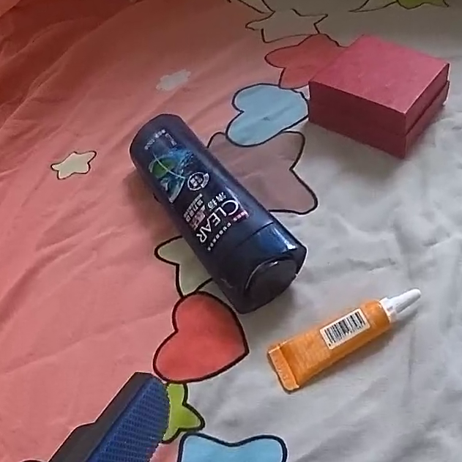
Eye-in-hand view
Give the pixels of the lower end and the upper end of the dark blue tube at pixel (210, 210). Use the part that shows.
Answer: (278, 295) and (145, 123)
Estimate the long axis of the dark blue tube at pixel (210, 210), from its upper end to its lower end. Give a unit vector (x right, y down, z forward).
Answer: x=0.51, y=0.63, z=-0.58
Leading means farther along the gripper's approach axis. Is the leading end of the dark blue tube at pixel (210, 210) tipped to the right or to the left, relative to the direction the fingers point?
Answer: to the left
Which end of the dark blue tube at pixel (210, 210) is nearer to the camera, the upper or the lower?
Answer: the lower end
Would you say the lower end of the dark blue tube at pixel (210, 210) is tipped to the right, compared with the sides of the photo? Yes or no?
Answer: yes
